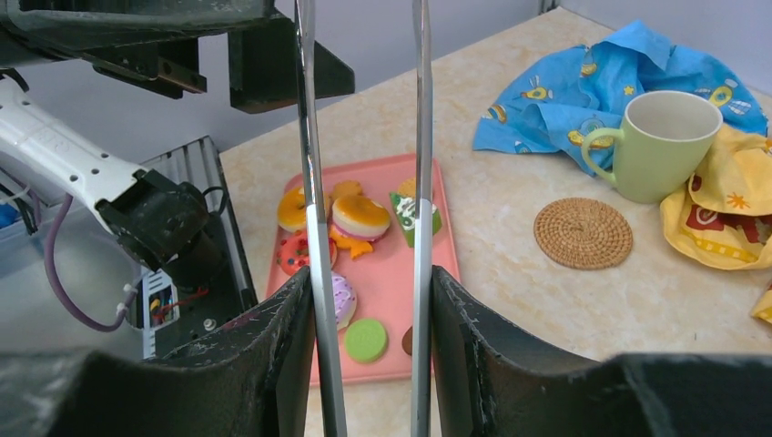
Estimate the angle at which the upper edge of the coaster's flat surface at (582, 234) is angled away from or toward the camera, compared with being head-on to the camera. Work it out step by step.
Normal (right, down, forward): (-0.21, -0.63, -0.74)
Result: away from the camera by 38 degrees
